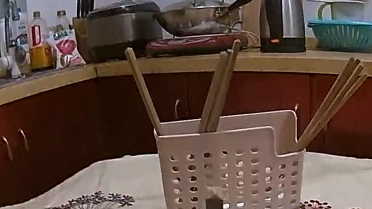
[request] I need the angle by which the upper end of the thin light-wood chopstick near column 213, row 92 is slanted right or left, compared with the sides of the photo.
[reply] right by 16°
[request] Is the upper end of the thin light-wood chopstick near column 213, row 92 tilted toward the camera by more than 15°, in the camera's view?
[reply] yes
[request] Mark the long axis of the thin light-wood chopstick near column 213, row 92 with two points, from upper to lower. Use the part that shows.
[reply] column 225, row 51 and column 201, row 132
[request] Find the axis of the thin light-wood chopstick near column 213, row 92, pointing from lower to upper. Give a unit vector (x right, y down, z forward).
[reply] [0.20, -0.84, -0.51]
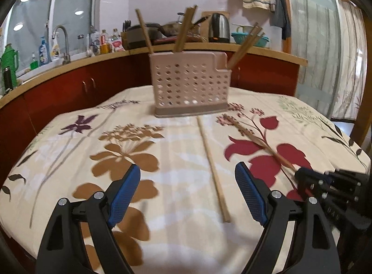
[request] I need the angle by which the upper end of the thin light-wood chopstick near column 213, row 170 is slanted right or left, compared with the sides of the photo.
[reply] left by 16°
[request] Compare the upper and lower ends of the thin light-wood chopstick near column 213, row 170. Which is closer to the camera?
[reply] the lower end
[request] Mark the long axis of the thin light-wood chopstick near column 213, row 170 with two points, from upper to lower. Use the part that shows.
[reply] column 197, row 116 and column 227, row 223
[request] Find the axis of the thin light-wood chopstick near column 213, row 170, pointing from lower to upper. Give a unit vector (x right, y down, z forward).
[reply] [-0.08, -0.57, 0.82]
